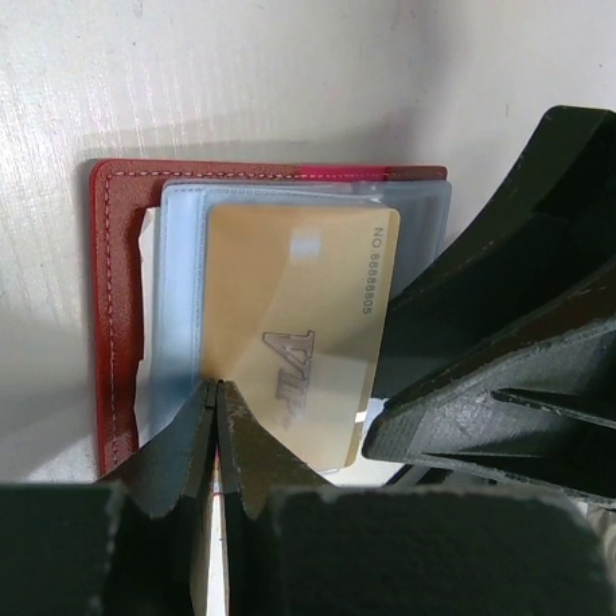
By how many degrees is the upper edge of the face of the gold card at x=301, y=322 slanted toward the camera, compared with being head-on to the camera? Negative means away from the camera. 22
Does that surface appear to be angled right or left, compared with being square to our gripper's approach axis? Right.
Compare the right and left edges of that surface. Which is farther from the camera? Right.
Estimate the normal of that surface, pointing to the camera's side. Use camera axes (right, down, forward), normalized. x=0.45, y=0.32, z=-0.84
